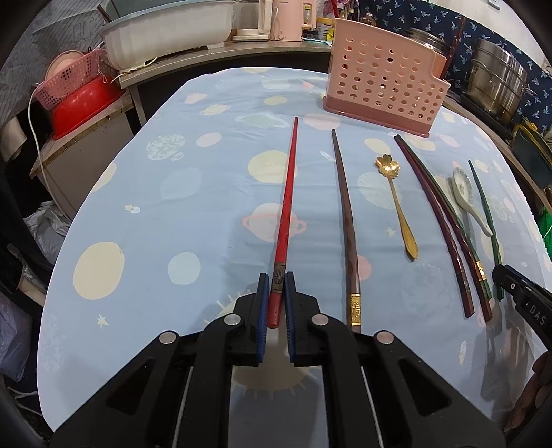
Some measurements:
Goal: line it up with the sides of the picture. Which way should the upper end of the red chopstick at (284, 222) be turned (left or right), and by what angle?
Turn it left by 7°
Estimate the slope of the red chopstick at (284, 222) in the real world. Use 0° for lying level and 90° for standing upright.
1°
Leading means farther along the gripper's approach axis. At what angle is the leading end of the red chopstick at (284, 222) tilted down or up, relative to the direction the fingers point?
Up by 38°
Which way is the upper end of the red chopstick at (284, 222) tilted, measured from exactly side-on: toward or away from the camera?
Away
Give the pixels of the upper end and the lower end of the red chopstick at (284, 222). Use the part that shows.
(296, 117) and (271, 328)
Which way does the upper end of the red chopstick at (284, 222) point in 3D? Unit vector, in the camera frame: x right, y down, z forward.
(0.12, -0.80, 0.59)
